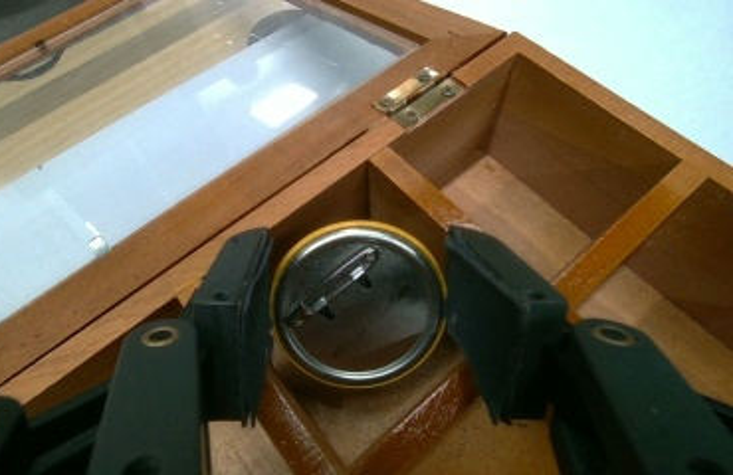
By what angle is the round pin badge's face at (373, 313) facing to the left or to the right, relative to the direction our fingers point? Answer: Left by 3°.
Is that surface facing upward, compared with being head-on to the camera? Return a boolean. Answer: False
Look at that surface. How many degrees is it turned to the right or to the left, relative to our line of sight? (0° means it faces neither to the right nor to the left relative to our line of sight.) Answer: Right by 5°.
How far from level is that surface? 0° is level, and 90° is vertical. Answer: 33°.
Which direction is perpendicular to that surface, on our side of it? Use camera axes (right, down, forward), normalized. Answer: x=0.07, y=0.10, z=-0.99
